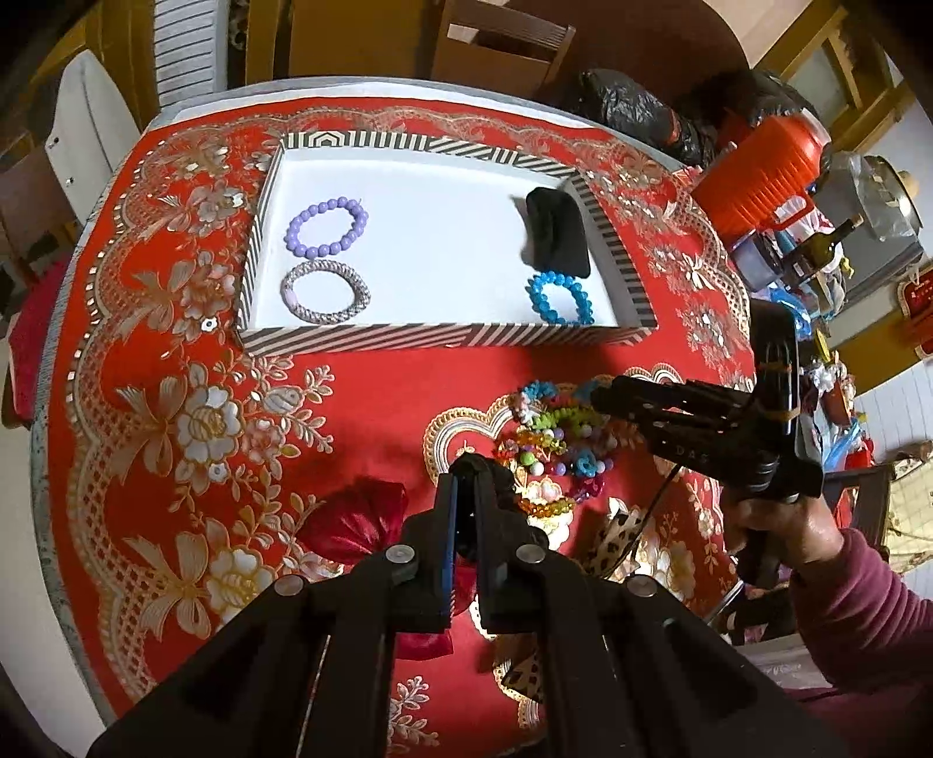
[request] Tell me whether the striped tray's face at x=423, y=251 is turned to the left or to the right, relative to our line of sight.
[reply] To the right
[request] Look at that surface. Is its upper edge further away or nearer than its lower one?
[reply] Further away
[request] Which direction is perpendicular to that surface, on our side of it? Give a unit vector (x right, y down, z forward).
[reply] (0.31, -0.38, -0.87)
